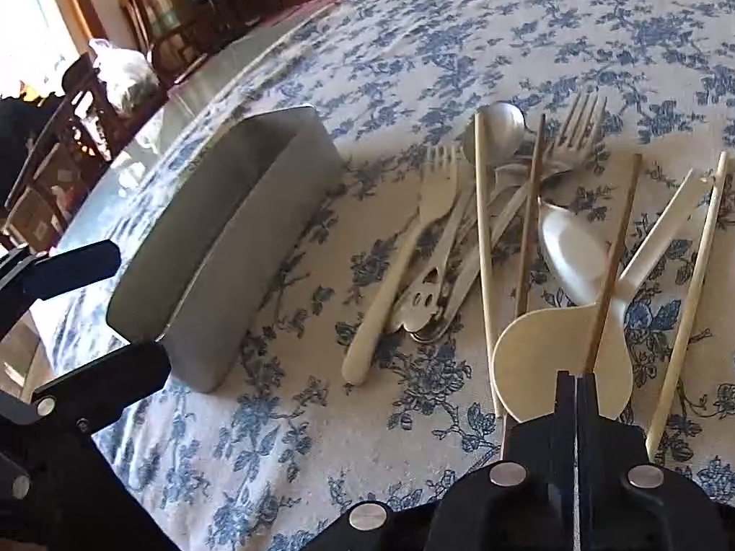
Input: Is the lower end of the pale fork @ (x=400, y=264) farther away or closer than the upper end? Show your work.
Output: Ends: lower (x=347, y=382); upper (x=461, y=150)
Axis, upper to lower (right, down, forward): x=-0.42, y=0.77, z=-0.48
Result: closer
